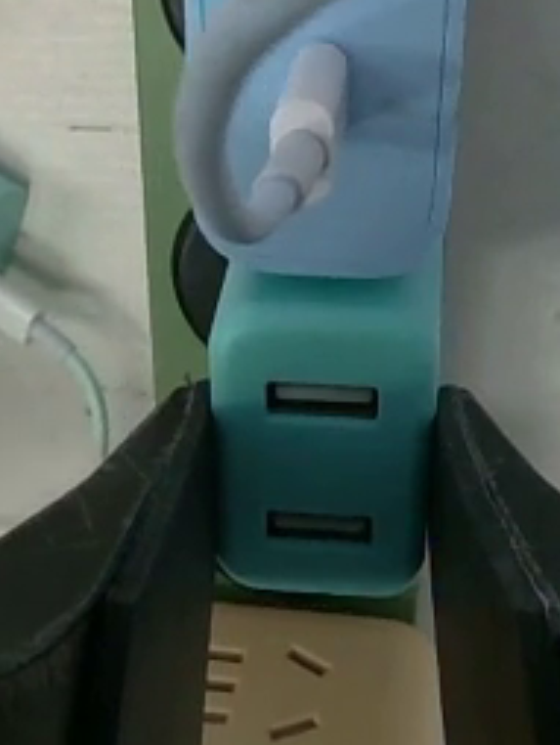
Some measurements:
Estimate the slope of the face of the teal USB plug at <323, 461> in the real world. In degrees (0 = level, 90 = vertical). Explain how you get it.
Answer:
Normal (right, down, forward): (-0.10, 0.46, -0.88)
Up: (-0.40, 0.47, -0.79)
Result: 18 degrees
